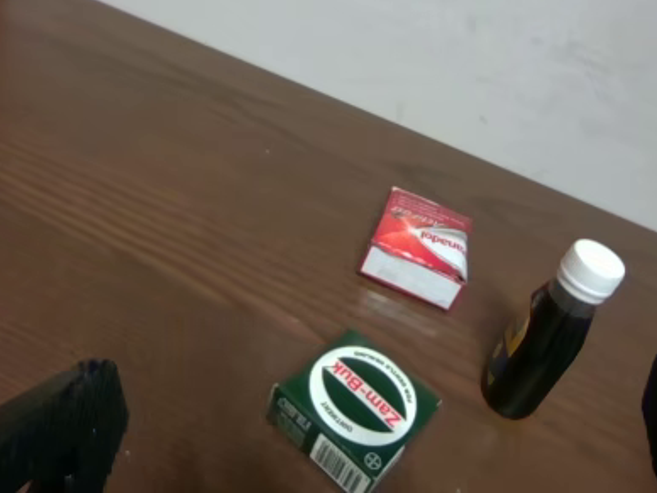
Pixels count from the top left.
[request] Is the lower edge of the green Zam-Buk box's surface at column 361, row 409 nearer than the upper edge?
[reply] Yes
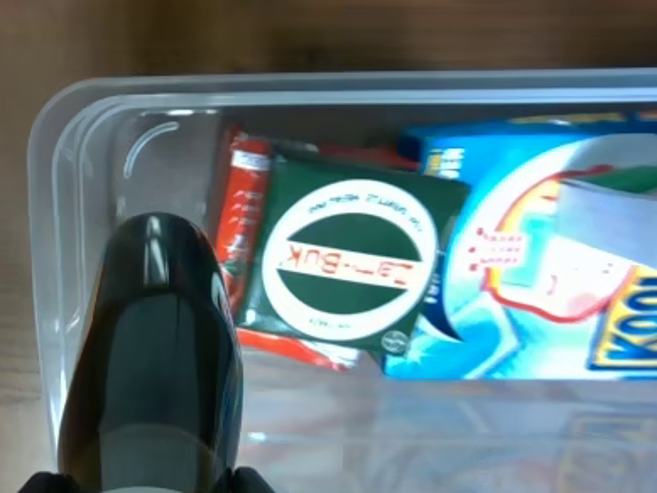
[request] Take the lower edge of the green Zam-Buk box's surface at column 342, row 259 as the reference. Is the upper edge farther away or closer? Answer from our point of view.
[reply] Closer
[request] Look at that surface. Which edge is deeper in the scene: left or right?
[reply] The right edge
